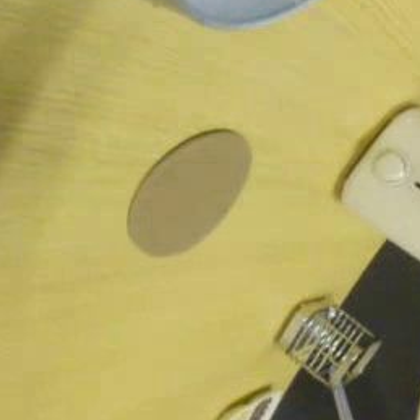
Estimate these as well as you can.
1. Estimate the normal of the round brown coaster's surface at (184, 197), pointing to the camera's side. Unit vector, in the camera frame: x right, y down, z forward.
(0.63, 0.52, -0.57)
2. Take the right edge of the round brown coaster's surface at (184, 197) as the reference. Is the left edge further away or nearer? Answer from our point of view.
nearer
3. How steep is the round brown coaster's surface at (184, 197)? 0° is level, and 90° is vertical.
1 degree
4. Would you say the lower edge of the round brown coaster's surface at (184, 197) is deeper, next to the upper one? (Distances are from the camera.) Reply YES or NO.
YES
